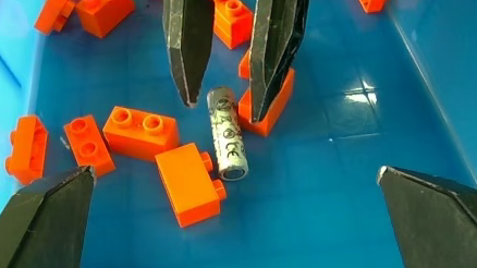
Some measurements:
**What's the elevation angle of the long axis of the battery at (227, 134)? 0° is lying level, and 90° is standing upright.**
0 degrees

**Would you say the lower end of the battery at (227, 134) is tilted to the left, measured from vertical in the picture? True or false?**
false

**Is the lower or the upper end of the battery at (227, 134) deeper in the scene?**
upper

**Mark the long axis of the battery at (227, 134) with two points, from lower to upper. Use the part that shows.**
(234, 181) and (219, 87)

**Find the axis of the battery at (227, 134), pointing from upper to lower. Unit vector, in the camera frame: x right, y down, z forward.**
x=0.15, y=0.82, z=-0.56

